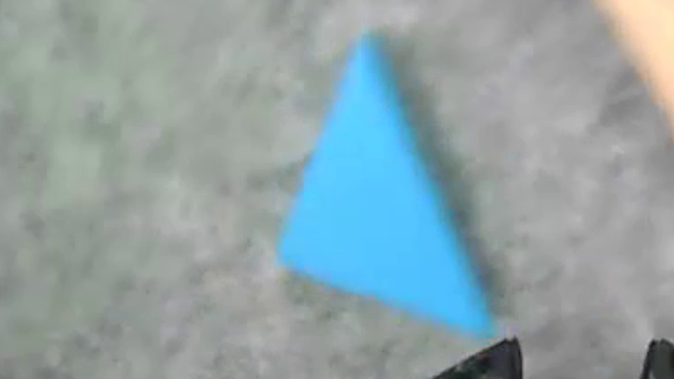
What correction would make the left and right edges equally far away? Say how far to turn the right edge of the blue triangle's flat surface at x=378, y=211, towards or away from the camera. Turn it 14° away from the camera
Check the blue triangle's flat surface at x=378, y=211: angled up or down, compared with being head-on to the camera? Down
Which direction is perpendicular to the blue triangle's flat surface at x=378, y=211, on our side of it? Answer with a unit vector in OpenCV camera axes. [-0.26, 0.35, -0.90]
